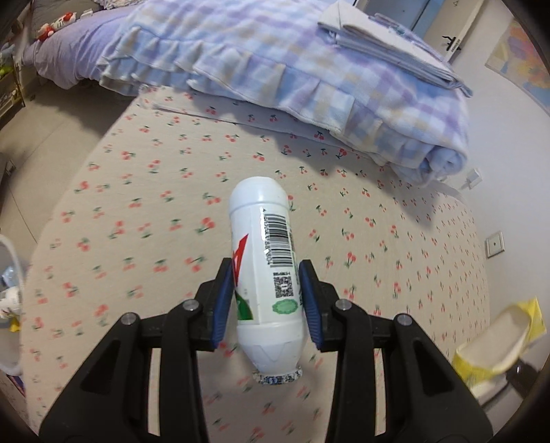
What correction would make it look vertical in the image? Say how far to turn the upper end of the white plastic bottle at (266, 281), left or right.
Turn it right by 6 degrees
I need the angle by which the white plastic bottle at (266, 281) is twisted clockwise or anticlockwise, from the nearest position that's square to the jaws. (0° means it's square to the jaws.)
Anticlockwise by 8 degrees
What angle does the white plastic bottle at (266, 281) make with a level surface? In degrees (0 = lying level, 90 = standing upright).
3 degrees
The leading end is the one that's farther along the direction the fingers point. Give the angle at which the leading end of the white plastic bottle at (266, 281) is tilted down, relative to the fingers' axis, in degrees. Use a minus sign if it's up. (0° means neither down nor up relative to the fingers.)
-50
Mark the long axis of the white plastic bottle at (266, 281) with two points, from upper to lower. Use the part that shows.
(255, 176) and (278, 383)
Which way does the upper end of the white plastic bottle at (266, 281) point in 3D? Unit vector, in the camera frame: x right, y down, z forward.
x=-0.12, y=-0.92, z=0.37
